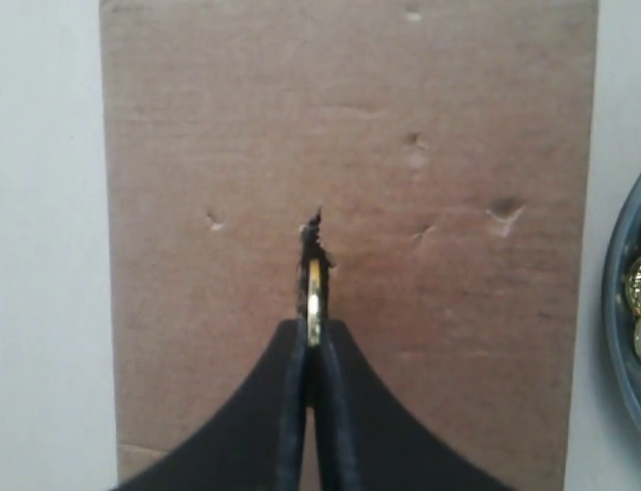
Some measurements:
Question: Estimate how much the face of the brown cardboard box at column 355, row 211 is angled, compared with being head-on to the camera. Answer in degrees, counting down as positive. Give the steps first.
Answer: Normal (right, down, forward): x=-0.29, y=0.14, z=-0.95
Result: 5

